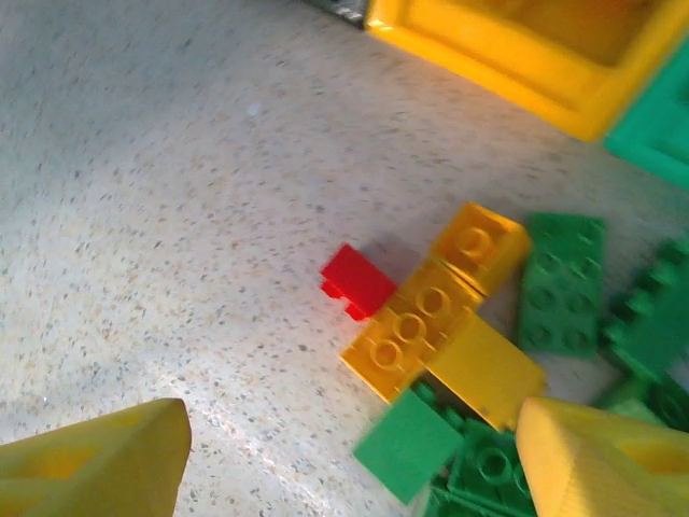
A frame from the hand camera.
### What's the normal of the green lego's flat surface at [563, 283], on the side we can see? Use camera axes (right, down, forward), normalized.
(-0.19, -0.11, -0.98)

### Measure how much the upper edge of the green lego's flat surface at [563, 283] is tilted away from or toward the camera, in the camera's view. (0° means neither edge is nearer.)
Away from the camera by 4°.

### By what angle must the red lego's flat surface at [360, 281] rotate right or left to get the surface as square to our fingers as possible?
Turn it right by 9°.

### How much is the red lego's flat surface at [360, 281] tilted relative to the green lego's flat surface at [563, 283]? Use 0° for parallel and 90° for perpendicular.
2°.

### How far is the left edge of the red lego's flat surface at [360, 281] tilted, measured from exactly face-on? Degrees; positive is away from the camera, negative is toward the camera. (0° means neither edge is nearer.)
6

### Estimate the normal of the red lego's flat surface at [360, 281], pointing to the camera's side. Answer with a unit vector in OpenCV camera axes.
(-0.15, -0.13, -0.98)

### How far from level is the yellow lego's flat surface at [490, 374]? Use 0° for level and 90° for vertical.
1°.

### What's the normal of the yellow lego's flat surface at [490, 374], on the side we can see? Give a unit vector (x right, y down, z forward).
(-0.15, -0.13, -0.98)

